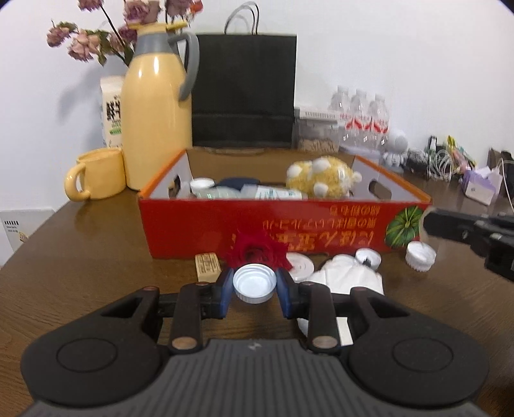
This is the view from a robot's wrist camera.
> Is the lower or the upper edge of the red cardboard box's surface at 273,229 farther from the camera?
lower
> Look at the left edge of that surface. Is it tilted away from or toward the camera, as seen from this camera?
toward
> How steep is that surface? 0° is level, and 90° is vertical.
87 degrees
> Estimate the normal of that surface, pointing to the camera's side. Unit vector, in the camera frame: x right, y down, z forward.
x=0.08, y=0.48, z=-0.87
